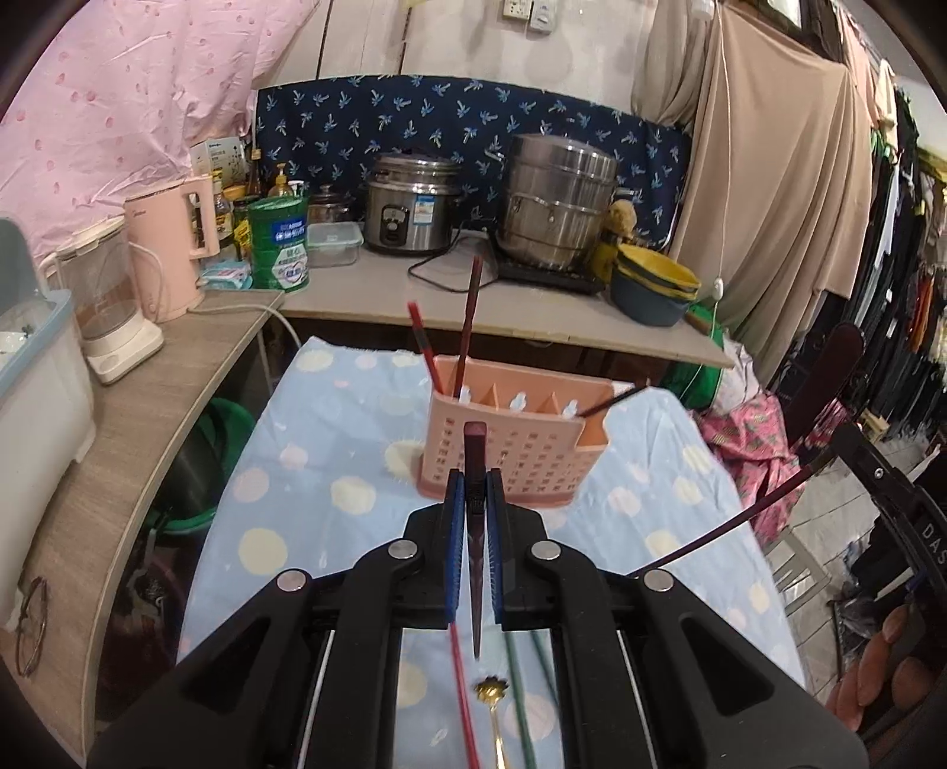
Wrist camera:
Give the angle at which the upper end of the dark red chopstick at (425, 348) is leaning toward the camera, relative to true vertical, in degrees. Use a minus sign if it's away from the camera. -5
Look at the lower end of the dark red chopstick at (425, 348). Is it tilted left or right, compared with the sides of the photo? right
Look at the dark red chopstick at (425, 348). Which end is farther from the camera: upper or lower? lower
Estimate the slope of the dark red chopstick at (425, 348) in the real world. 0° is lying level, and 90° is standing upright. 67°
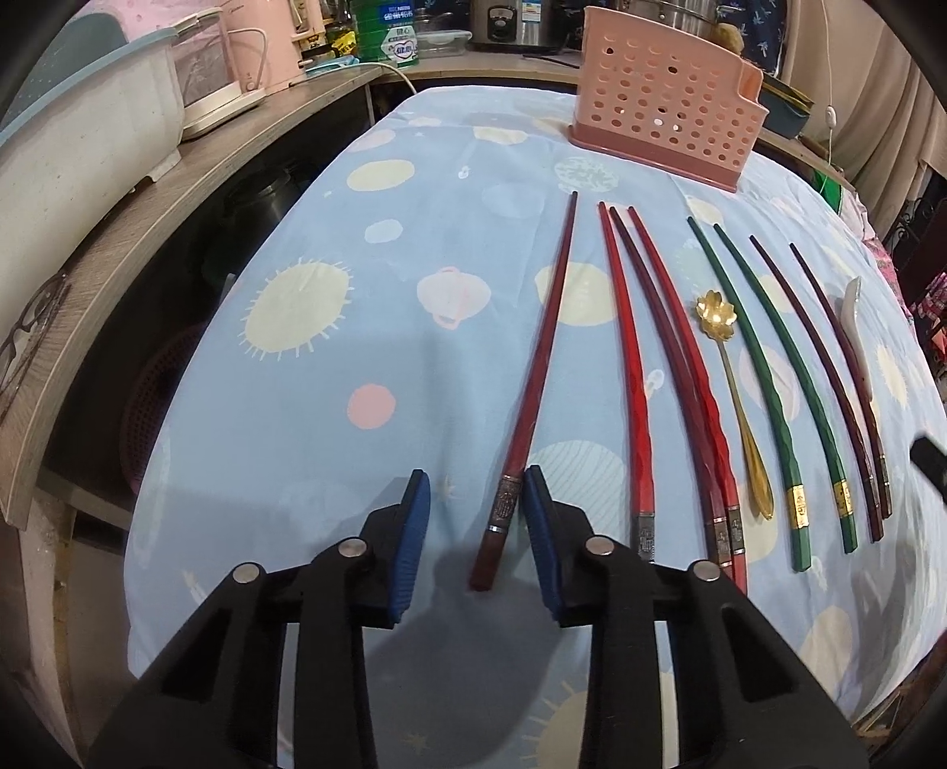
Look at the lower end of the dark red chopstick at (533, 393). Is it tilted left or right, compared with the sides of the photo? left
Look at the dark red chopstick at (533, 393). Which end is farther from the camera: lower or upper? upper
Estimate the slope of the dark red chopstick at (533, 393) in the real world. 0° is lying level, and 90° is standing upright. 0°
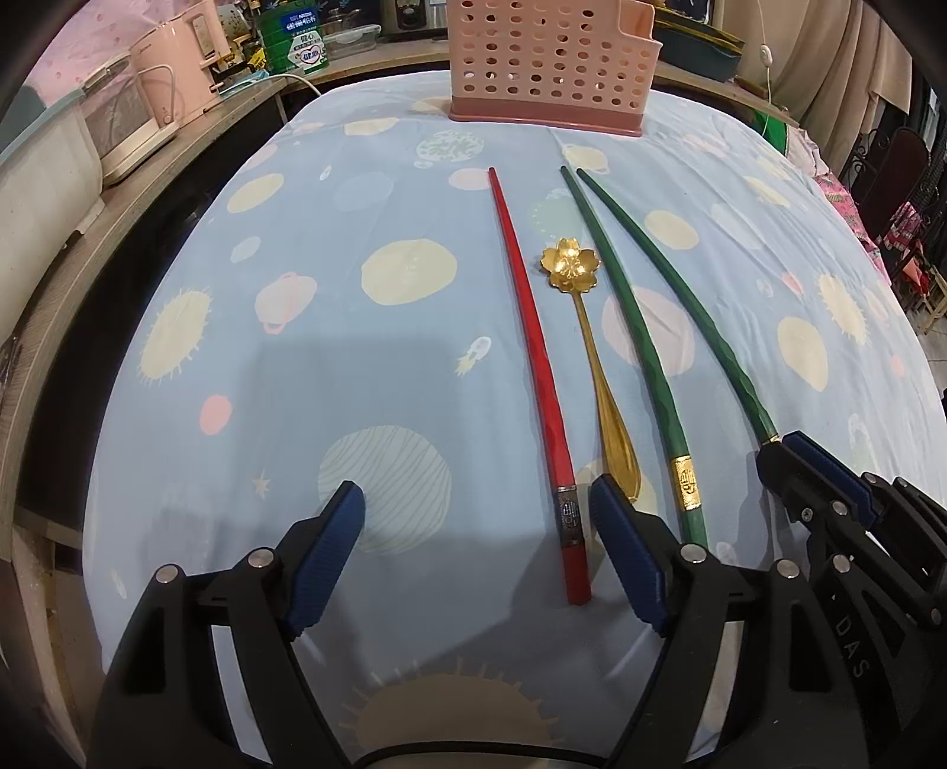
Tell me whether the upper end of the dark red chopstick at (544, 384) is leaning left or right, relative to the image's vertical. left
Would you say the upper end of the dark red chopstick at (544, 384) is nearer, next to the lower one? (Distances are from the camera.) no
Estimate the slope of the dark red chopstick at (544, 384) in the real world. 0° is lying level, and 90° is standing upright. 1°
